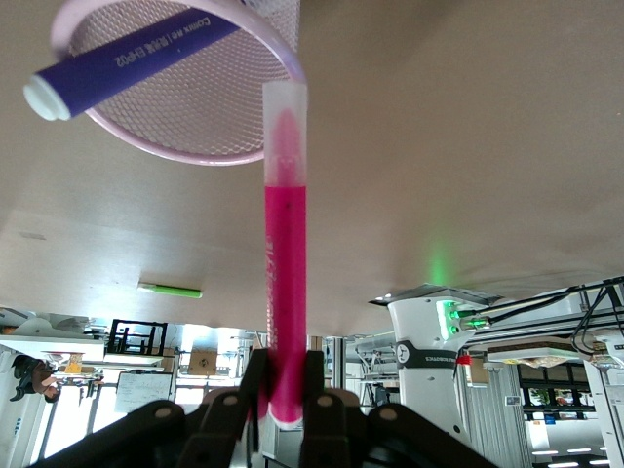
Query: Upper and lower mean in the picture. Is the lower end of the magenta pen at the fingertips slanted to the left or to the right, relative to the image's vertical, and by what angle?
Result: 1 deg right.
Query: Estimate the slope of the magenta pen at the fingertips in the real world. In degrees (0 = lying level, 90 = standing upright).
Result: 57 deg.
